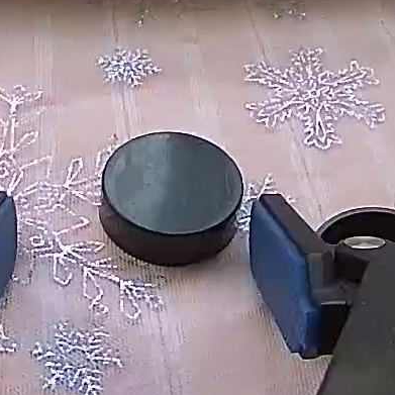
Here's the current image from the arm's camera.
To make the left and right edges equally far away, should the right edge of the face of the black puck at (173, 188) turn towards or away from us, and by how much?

turn it towards us by 5 deg

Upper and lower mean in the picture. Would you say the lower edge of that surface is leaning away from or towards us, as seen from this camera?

towards

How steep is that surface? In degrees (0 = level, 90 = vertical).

1 deg

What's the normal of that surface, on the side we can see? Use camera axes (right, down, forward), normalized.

[0.08, -0.65, -0.76]

